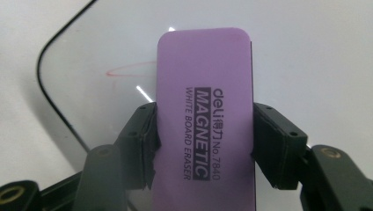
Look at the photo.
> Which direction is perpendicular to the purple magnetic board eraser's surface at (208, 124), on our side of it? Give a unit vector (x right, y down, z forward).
x=-0.14, y=-0.14, z=-0.98
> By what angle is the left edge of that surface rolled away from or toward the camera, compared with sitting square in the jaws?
9° away
